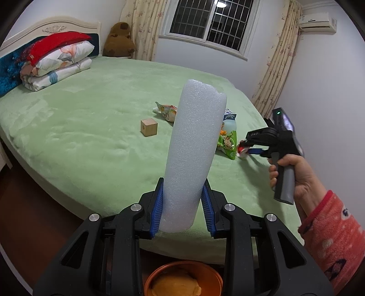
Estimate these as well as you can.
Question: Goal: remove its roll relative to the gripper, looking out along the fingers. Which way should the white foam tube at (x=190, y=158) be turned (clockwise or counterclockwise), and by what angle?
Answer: turn it counterclockwise by 11°

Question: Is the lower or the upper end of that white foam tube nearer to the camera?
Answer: the upper end

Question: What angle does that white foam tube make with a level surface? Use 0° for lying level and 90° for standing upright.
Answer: 58°

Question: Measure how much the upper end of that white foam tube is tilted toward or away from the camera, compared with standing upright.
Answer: away from the camera by 31°

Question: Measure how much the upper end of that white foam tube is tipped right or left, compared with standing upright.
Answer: left by 8°

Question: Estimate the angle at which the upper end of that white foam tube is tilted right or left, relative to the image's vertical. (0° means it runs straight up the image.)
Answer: right by 12°

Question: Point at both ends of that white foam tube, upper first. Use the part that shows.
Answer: (x=206, y=82) and (x=173, y=234)

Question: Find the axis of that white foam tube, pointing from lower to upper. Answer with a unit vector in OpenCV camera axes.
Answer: (0.20, -0.97, -0.13)

